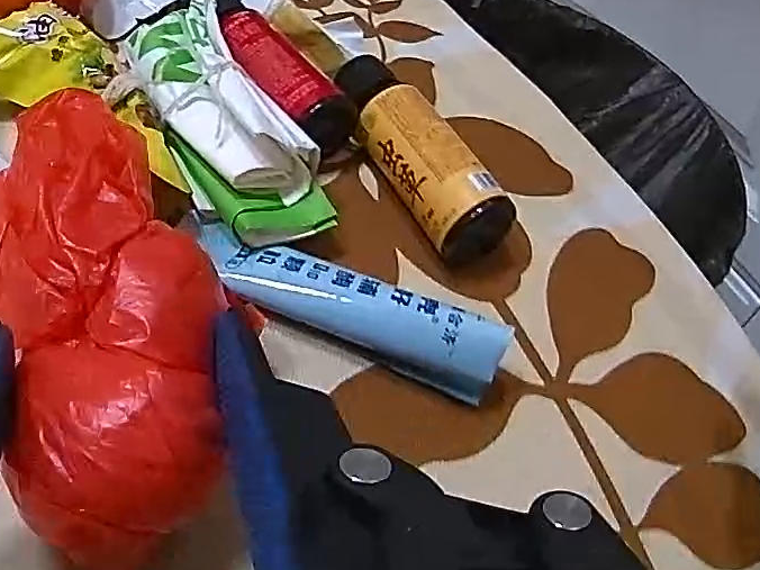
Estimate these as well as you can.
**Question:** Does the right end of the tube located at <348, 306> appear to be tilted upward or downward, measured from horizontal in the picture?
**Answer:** downward

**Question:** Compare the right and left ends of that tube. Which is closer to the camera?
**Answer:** the right end

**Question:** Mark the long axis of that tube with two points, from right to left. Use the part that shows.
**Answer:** <501, 365> and <194, 246>

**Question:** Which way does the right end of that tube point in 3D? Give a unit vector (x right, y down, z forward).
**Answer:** [0.93, 0.35, -0.11]

